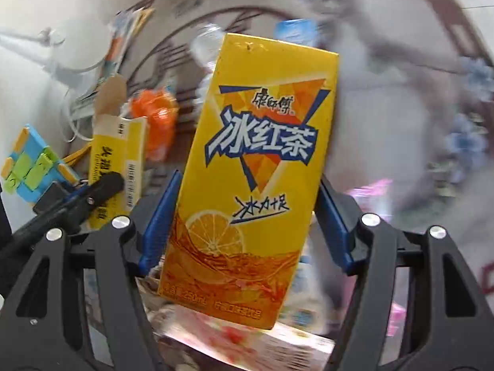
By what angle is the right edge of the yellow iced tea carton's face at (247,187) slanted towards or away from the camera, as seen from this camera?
Towards the camera by 6°
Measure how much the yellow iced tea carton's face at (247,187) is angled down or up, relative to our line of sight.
Down by 3°
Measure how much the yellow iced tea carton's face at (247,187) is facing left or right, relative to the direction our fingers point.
Left by 8°
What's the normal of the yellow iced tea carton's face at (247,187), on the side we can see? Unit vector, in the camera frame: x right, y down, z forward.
[-0.10, 0.04, -0.99]
